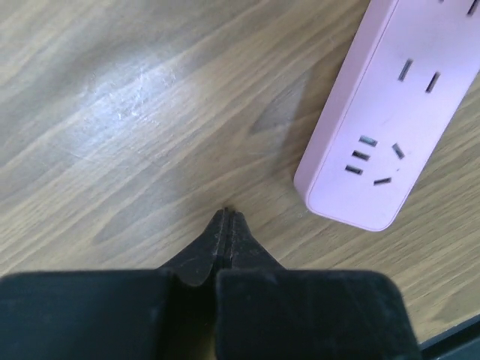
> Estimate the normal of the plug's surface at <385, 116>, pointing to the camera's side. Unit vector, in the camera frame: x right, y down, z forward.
[0.04, 0.31, -0.95]
